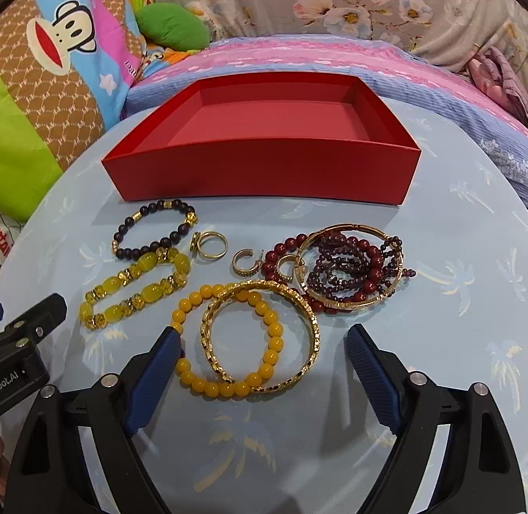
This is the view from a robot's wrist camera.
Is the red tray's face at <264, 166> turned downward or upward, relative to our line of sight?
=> down
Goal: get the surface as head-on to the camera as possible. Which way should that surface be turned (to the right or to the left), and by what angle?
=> turn it 9° right
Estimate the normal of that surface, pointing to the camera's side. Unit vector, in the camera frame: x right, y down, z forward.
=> x=-0.13, y=0.82, z=-0.56
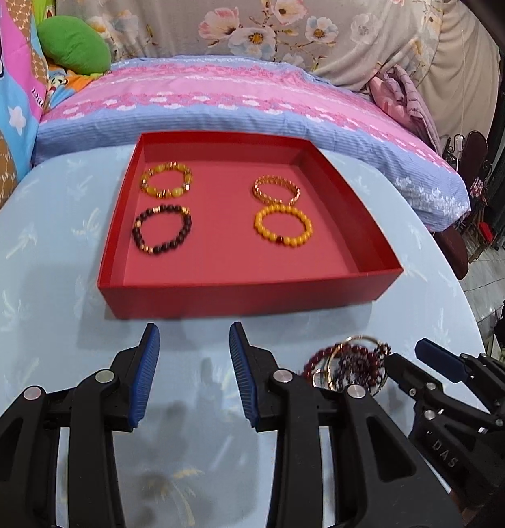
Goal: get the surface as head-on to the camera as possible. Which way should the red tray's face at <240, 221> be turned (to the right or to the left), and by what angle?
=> turn it 12° left
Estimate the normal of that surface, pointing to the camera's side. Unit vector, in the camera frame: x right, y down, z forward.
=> x=0.20, y=-0.61, z=-0.77
